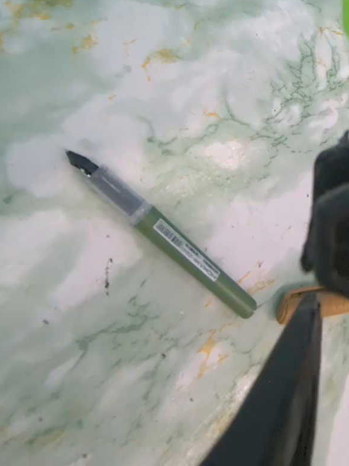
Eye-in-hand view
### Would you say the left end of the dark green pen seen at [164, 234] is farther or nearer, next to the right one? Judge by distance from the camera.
Nearer.

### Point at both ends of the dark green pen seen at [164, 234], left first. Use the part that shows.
[68, 149] and [252, 313]

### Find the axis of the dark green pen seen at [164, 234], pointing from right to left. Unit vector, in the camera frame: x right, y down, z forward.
x=-0.73, y=-0.66, z=-0.19

